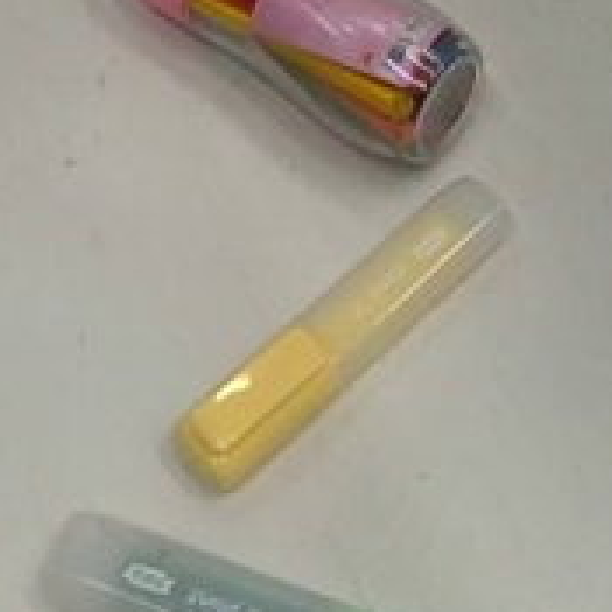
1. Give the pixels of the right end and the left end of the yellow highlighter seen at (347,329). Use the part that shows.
(496,197) and (191,468)
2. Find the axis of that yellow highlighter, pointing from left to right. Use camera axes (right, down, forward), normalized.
(0.73, -0.60, 0.34)
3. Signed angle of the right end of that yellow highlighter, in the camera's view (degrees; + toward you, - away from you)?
-21
